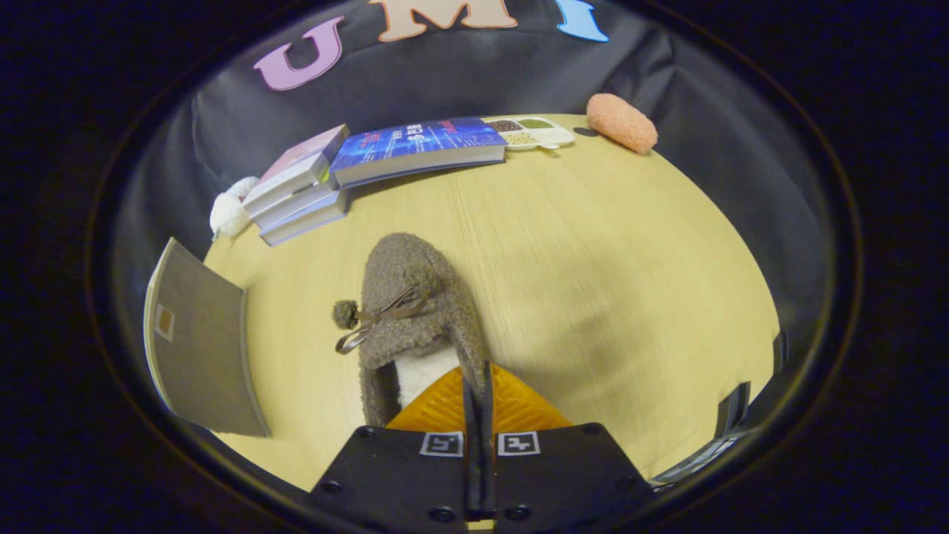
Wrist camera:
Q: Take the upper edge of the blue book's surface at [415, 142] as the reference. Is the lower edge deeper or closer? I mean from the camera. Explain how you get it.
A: Normal (right, down, forward): [0.02, -0.54, -0.84]
Result: Closer.
